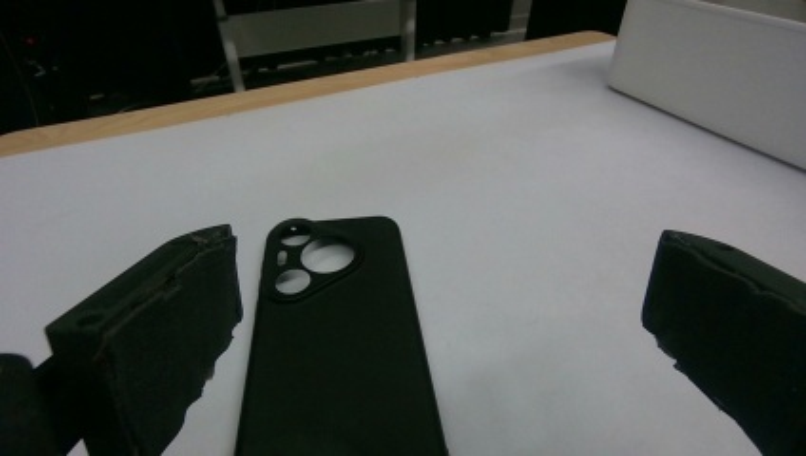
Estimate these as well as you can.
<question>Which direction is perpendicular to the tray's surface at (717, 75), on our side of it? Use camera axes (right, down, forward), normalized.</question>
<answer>x=-0.86, y=0.36, z=-0.36</answer>
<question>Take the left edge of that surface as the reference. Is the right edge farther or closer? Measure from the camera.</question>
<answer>Closer</answer>
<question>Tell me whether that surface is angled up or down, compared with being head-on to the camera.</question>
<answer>Down</answer>
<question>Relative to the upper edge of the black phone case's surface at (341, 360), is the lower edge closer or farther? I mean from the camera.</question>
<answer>Closer</answer>
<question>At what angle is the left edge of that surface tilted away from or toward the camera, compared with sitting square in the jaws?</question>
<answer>1° toward</answer>
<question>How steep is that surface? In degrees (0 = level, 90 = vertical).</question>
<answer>1°</answer>
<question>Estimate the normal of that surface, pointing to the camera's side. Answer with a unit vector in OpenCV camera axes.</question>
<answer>x=0.02, y=-0.76, z=-0.65</answer>
